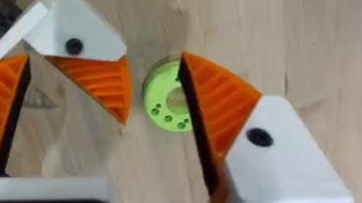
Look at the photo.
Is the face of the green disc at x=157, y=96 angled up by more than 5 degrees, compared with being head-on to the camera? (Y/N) N
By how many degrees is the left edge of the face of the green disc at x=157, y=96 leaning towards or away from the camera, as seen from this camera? Towards by 10 degrees.
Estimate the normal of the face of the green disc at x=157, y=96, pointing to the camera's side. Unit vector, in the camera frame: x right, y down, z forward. x=0.21, y=0.47, z=-0.86
